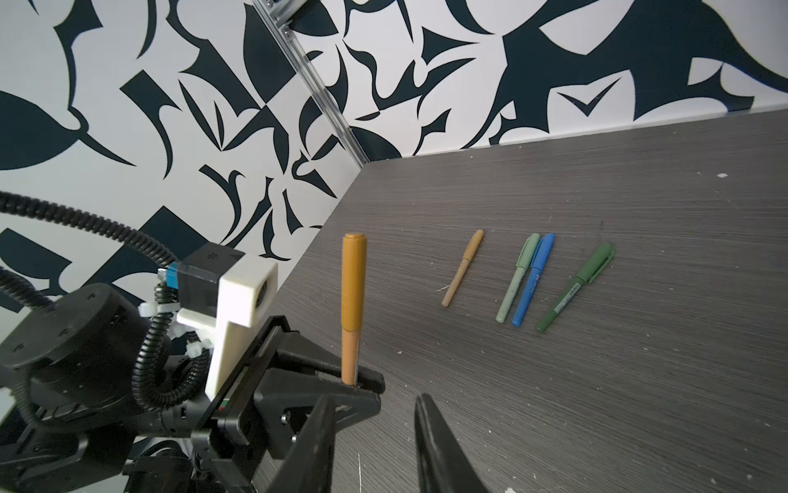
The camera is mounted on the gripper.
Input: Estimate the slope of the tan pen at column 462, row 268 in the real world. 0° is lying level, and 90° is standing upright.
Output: 2°.
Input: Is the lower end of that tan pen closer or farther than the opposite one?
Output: Closer.
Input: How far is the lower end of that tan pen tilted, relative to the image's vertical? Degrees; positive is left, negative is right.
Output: 26
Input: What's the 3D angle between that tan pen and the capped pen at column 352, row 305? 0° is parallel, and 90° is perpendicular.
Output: 54°.
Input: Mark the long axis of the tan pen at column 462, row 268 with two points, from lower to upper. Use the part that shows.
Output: column 444, row 307 and column 481, row 229
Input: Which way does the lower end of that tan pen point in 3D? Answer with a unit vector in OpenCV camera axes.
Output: (-0.50, 0.80, -0.35)
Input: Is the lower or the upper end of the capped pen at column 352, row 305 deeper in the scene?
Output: Lower.
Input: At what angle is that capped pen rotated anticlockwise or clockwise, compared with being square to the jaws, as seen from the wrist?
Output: Clockwise by 5°.
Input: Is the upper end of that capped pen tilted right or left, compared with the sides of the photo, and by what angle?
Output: Right by 3°.
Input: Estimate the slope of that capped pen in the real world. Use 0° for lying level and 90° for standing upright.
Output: 52°.
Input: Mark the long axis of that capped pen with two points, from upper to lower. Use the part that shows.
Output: column 355, row 233 and column 348, row 385
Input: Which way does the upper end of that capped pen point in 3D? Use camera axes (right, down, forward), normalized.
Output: (0.11, -0.87, -0.47)
